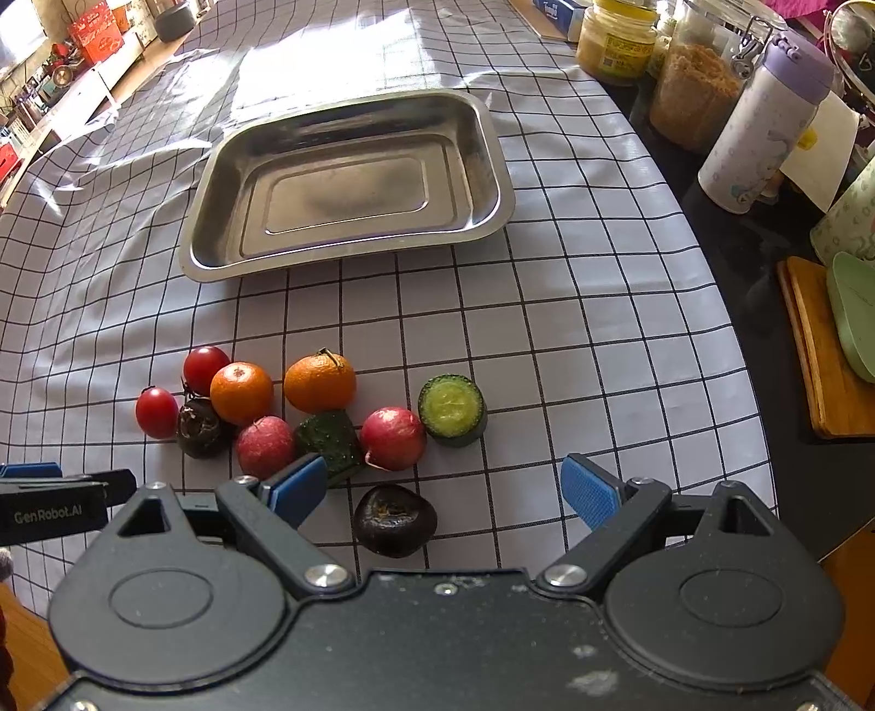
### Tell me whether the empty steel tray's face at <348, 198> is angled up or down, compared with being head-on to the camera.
up

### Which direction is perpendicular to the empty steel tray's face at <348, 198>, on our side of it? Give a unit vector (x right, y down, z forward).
(-0.04, -0.34, -0.94)

